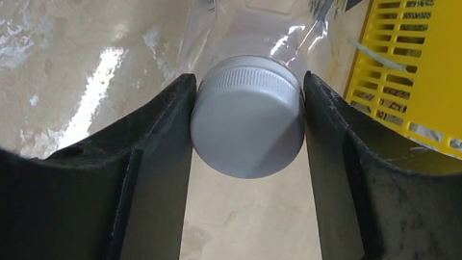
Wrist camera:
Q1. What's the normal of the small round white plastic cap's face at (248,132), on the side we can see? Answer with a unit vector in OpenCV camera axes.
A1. [-0.04, 0.58, -0.81]

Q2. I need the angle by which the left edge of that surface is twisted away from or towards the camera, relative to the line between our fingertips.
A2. Towards by 1°

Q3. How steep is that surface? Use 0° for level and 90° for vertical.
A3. 34°

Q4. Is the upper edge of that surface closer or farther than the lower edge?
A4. Closer

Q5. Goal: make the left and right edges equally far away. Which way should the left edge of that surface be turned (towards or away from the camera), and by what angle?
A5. 0°

